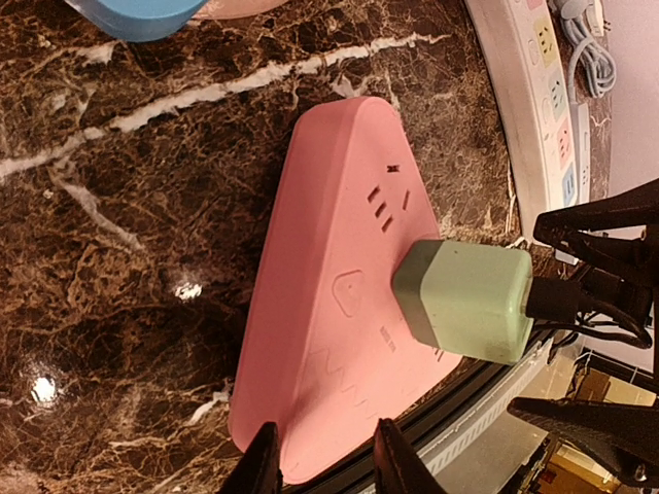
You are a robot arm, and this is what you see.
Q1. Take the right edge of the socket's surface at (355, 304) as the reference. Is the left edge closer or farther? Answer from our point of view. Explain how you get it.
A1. Normal (right, down, forward): [0.70, 0.08, -0.71]
Result: Closer

